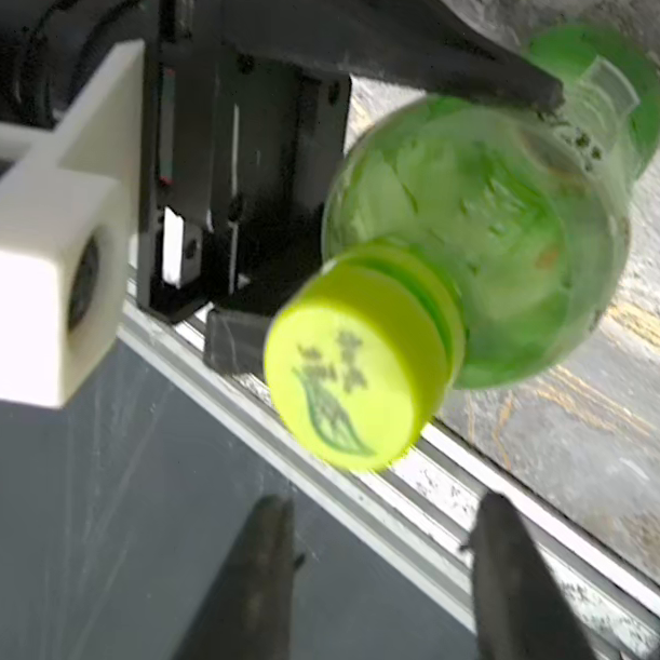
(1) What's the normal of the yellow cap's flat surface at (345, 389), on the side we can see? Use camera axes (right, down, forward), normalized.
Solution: [-0.45, 0.37, -0.81]
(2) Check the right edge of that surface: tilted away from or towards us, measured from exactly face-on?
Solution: towards
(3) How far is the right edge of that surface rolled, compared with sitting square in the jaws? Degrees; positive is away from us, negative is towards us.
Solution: -22
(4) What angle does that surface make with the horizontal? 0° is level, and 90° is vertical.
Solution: 3 degrees
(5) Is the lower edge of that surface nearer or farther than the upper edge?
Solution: farther
